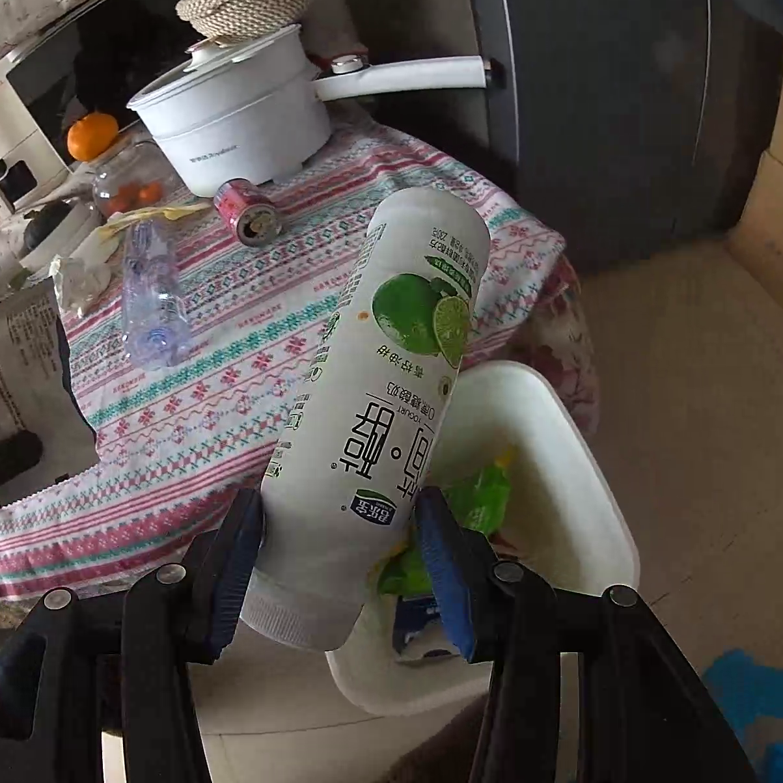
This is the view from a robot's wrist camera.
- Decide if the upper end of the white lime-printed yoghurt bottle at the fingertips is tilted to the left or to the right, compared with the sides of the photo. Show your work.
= Ends: upper [440, 189]; lower [291, 648]
Result: right
